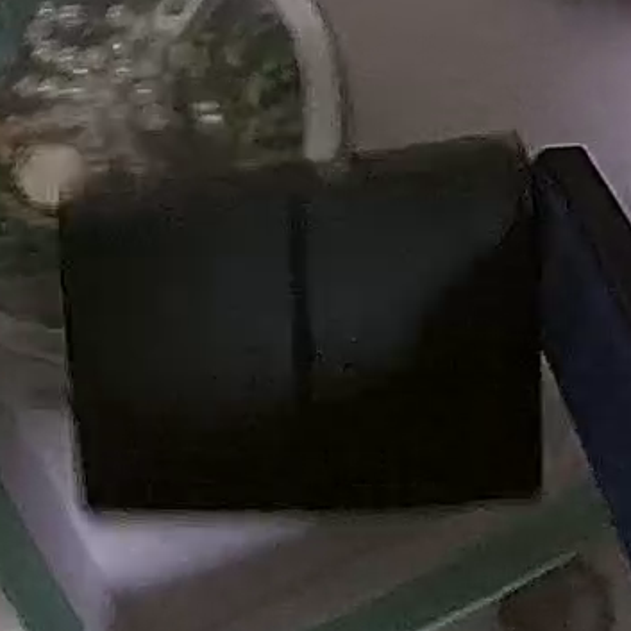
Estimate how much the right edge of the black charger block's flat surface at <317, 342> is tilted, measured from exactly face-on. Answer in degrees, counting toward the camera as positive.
8
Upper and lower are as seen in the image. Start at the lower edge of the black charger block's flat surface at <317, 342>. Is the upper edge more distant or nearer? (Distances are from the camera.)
Nearer.
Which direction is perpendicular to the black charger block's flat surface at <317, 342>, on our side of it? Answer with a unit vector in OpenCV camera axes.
x=-0.13, y=0.23, z=-0.96
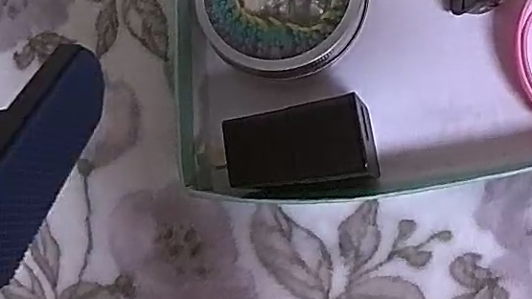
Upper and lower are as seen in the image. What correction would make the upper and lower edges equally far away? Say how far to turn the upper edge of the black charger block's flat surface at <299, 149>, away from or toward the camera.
Turn it 4° toward the camera.
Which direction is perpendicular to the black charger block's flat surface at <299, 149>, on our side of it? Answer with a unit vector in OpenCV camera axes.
x=-0.36, y=-0.07, z=-0.93
